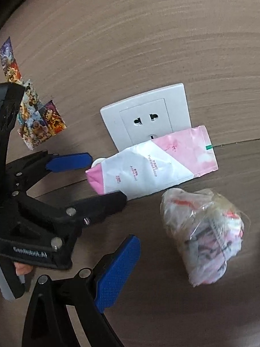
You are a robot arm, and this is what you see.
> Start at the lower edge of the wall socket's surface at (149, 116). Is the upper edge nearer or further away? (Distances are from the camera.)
Nearer.
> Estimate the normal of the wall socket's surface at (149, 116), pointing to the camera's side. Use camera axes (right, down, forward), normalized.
x=-0.14, y=0.61, z=-0.78
